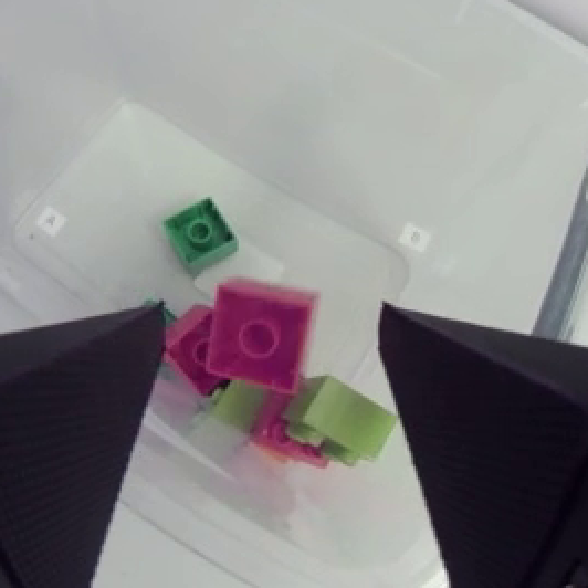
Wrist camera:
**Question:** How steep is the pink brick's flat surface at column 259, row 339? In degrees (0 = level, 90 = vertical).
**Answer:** 30°

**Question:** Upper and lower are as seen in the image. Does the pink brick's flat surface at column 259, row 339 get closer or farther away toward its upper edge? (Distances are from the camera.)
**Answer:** Closer

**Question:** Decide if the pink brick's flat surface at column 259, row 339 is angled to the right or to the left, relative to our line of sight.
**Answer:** Left

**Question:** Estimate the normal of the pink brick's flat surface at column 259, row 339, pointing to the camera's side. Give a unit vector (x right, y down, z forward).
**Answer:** x=-0.09, y=0.24, z=-0.97

